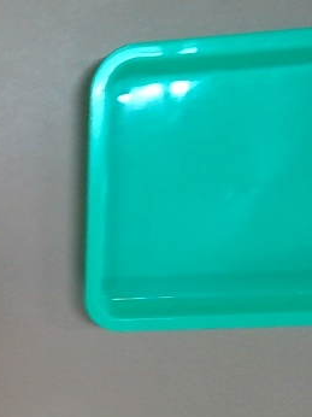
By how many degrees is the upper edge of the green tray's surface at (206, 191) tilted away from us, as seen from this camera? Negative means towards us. -7
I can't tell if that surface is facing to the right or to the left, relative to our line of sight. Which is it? Right
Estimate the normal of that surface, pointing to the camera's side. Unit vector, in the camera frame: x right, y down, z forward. [0.36, 0.13, -0.92]
